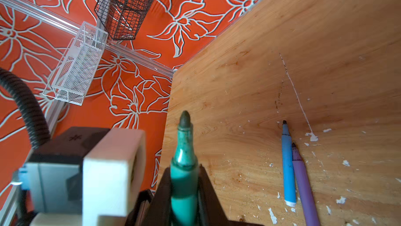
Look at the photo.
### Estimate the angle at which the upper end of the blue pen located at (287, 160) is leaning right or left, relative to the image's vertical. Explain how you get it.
Ends: upper (285, 120); lower (290, 206)
Result: left by 3°

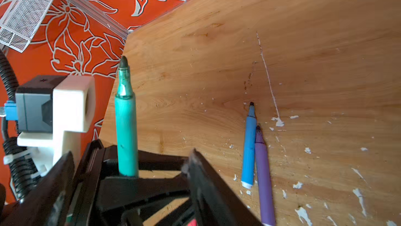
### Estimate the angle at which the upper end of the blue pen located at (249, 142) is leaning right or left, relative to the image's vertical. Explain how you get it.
Ends: upper (252, 102); lower (246, 188)
Result: right by 4°

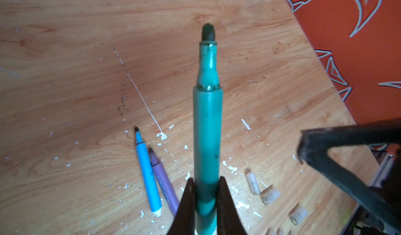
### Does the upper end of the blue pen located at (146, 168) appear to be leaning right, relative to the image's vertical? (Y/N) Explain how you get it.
Ends: upper (136, 126); lower (158, 216)
Result: N

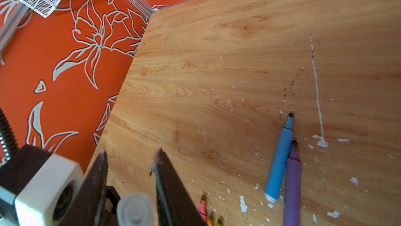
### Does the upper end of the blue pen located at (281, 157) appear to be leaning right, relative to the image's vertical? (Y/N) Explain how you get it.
Ends: upper (291, 115); lower (270, 201)
Result: Y

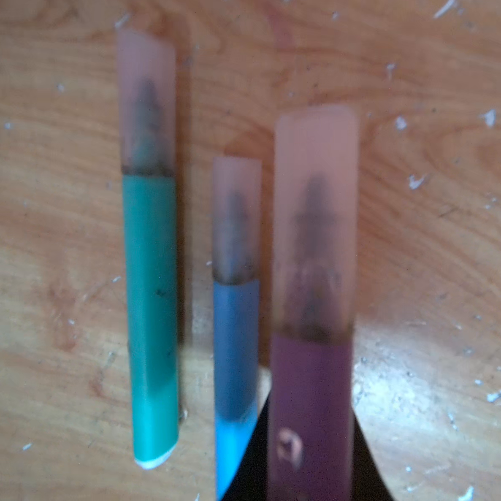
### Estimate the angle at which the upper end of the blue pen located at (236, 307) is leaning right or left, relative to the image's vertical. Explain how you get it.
Ends: upper (236, 157); lower (235, 496)
Result: 0°

